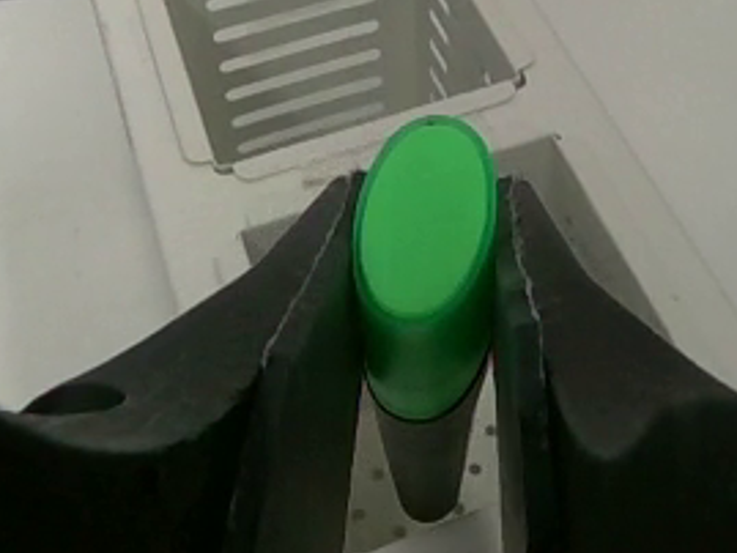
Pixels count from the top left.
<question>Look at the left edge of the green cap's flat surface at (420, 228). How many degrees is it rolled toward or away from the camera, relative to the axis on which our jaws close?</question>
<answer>away from the camera by 1°</answer>
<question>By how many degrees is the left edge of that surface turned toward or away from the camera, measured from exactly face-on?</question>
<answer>away from the camera by 3°</answer>
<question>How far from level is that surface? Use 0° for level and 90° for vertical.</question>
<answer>9°</answer>
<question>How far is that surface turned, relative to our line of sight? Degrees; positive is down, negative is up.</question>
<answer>-26</answer>
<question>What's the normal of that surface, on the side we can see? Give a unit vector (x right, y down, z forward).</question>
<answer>(-0.09, -0.40, -0.91)</answer>
